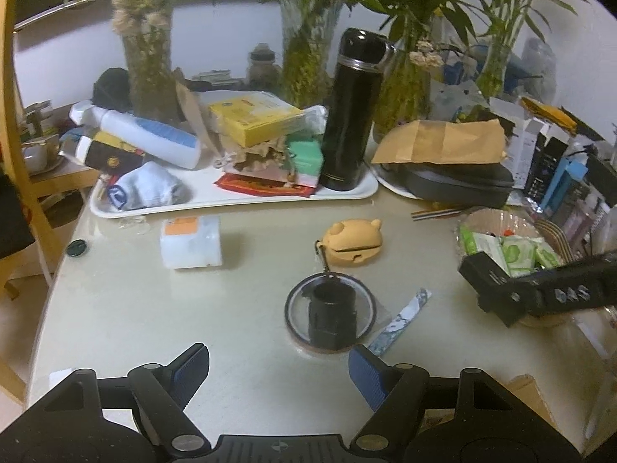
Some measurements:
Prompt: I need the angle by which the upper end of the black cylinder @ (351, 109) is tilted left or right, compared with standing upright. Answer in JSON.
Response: {"direction": "left", "degrees": 1}

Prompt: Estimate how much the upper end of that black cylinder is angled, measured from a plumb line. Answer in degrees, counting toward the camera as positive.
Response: 1

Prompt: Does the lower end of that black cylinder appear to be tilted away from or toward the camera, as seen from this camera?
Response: away

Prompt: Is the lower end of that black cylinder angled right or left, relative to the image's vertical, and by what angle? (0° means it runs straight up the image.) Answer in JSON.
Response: {"direction": "left", "degrees": 10}

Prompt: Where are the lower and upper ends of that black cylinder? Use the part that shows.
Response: (336, 190) and (363, 30)

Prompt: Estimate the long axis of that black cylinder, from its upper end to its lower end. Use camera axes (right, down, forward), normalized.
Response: (-0.11, 0.74, 0.66)

